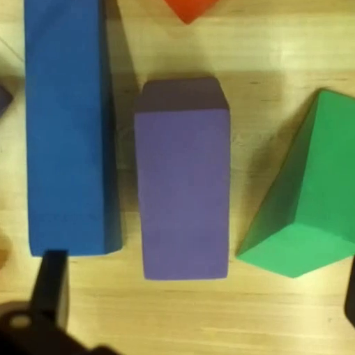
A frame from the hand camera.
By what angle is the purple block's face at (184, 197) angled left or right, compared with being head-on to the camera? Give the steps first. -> Normal (right, down, forward): [0.00, 0.34, -0.94]
Result: 1° right
